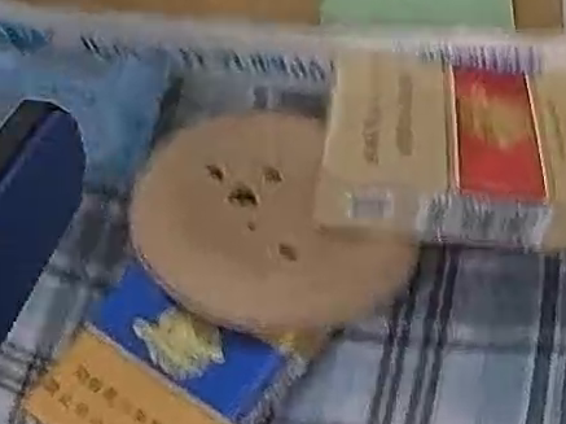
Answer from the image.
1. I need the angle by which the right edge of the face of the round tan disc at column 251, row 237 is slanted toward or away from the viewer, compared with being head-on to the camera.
Toward by 3°.
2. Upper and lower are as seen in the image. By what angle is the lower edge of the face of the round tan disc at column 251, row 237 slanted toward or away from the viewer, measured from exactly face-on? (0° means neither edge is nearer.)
Toward by 40°.
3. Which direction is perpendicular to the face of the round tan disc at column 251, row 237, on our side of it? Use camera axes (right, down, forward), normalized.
(-0.02, -0.67, -0.74)
